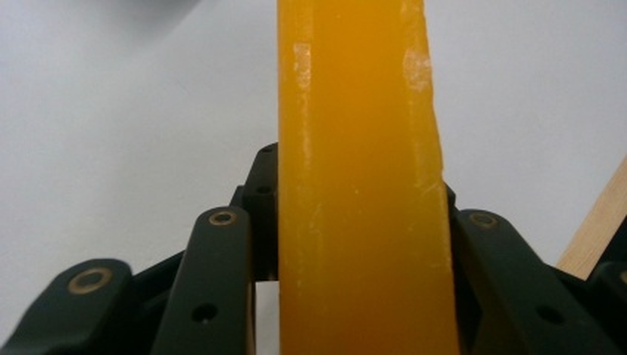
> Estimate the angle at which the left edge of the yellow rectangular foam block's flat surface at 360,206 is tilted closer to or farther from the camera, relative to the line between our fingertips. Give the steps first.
Normal (right, down, forward): [0.02, -0.22, -0.98]
Line between the fingertips: [1.00, 0.00, 0.00]
Result: 1 degree closer
